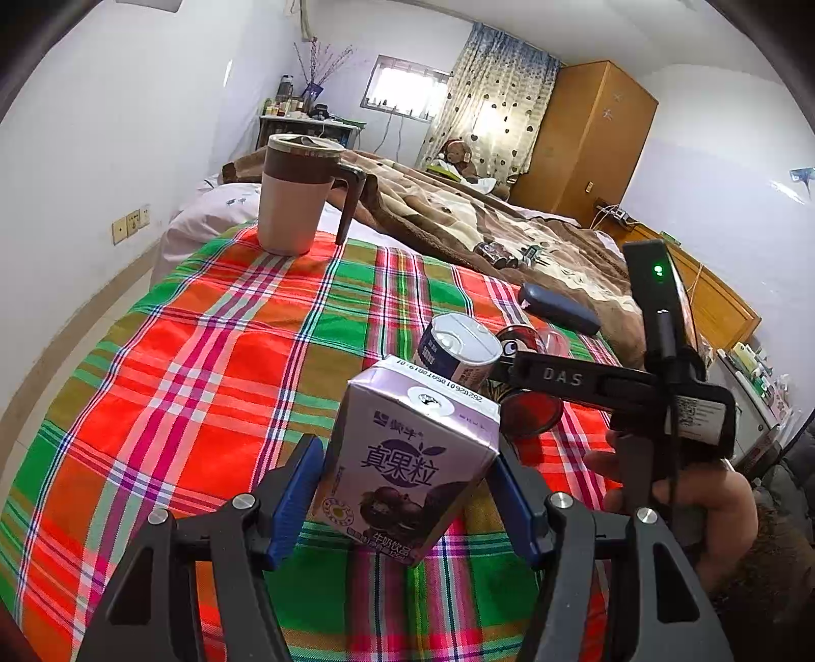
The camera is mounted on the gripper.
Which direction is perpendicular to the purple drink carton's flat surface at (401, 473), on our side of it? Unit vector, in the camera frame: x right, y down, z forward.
x=-0.19, y=0.12, z=-0.97

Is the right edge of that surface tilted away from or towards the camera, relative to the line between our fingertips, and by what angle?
12° towards the camera

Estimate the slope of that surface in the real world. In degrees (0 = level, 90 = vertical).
67°

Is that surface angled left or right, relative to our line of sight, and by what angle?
14° left

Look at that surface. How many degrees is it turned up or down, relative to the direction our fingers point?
4° up

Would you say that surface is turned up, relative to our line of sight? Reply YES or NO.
NO

